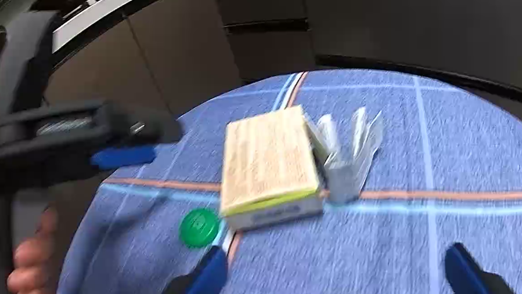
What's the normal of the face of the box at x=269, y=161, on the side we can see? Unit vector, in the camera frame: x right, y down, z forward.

[-0.31, -0.72, -0.63]

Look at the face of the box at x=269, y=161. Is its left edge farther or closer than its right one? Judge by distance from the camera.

Farther.

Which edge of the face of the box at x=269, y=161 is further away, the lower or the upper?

Upper.

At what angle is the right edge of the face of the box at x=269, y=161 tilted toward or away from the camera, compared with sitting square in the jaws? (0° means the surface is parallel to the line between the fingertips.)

Toward by 7°.

